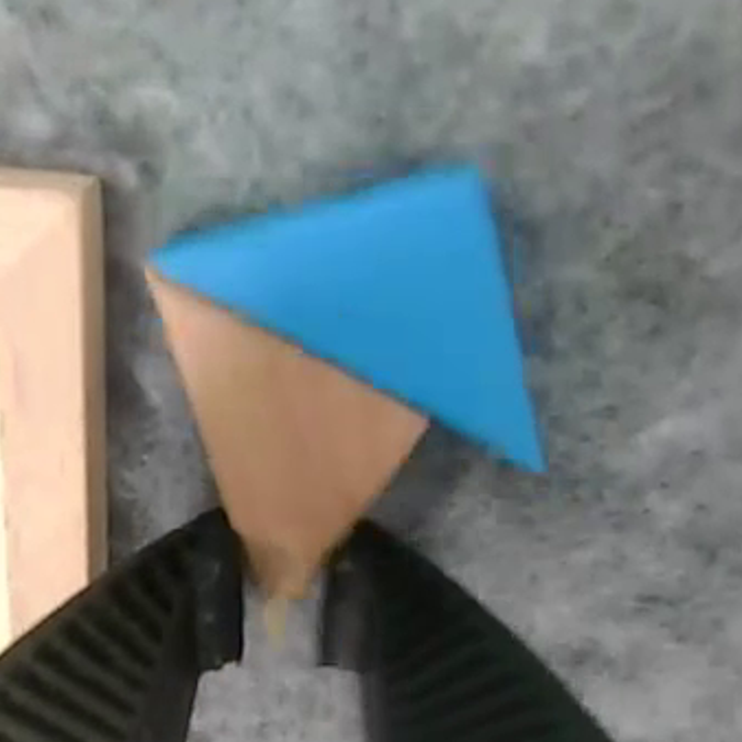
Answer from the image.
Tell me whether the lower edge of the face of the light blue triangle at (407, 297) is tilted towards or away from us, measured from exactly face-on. away from us
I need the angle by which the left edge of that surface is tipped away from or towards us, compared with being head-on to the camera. 4 deg towards us
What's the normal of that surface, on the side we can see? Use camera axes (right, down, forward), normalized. (0.04, 0.40, -0.92)
